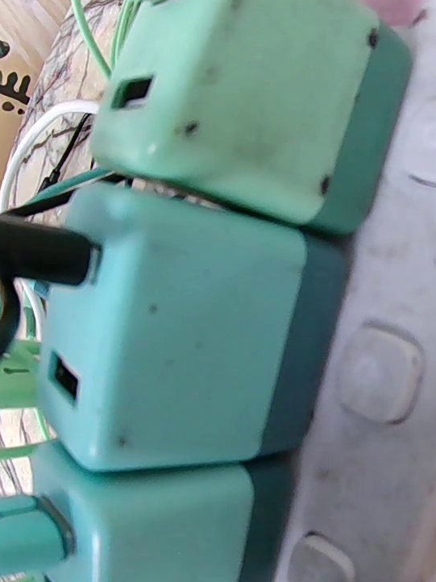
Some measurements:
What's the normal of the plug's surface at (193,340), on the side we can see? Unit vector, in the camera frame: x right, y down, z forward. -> x=0.57, y=0.23, z=-0.79
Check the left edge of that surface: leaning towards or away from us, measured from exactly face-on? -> towards us
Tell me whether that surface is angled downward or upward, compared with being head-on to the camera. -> downward
